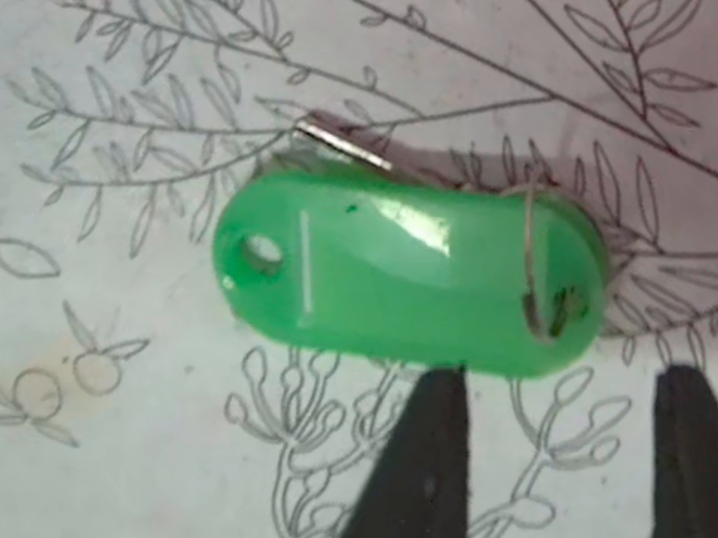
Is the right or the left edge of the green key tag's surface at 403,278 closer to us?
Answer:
right
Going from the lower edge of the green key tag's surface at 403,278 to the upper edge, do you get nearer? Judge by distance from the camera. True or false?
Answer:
true
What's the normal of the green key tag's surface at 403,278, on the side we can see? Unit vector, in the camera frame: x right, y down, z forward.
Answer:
[-0.34, 0.45, -0.83]
